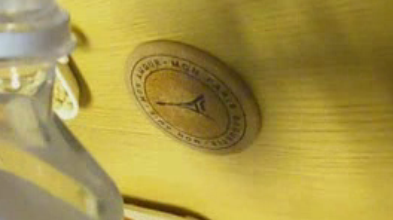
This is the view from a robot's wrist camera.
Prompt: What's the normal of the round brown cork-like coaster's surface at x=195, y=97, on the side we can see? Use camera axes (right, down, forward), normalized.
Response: x=-0.55, y=0.64, z=-0.54

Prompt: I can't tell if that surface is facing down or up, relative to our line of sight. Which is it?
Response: down

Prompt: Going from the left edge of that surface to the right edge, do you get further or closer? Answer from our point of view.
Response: closer

